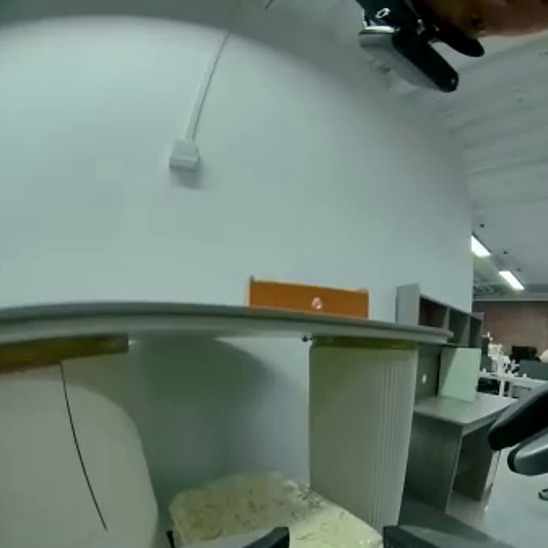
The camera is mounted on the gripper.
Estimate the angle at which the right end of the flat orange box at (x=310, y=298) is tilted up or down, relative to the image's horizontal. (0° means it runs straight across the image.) down by 6°
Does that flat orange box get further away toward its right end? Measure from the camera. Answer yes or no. yes
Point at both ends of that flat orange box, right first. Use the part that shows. (x=370, y=306) and (x=248, y=293)
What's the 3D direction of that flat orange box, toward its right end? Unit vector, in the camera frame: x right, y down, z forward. (0.97, 0.10, 0.21)
